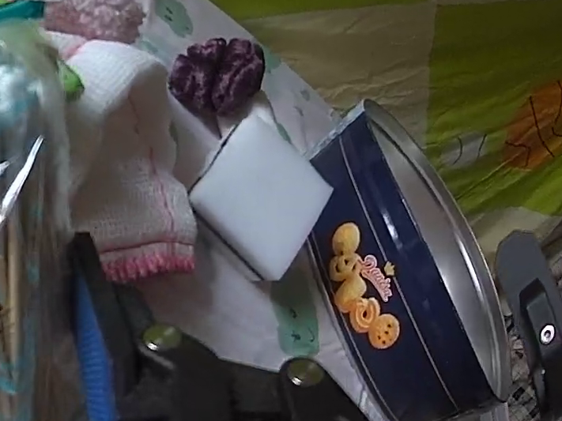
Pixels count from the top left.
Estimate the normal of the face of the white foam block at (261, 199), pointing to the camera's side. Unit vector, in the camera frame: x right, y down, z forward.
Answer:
(0.54, -0.12, -0.83)
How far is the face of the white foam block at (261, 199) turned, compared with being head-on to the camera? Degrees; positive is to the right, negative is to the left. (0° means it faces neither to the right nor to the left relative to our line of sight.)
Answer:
31
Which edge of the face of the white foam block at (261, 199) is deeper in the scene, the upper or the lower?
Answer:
upper
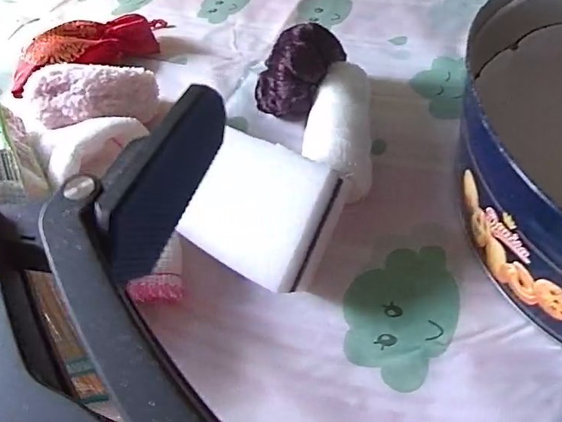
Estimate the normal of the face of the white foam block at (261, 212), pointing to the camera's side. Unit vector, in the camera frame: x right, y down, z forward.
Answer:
(-0.49, -0.08, -0.87)
